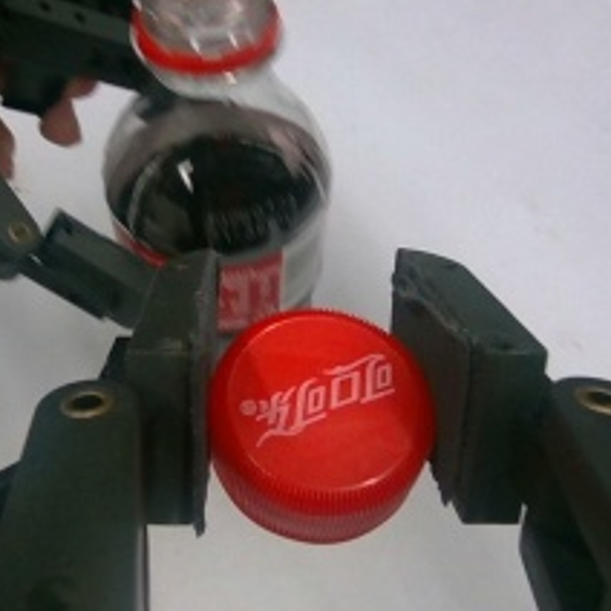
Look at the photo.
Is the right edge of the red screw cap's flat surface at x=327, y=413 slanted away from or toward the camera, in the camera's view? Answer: away
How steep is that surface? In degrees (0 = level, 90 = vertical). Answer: 8 deg
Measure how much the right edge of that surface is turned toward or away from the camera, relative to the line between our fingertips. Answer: 1 deg away
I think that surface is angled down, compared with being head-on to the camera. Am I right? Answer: no
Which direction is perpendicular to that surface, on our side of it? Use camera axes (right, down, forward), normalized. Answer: (0.10, -0.57, -0.82)
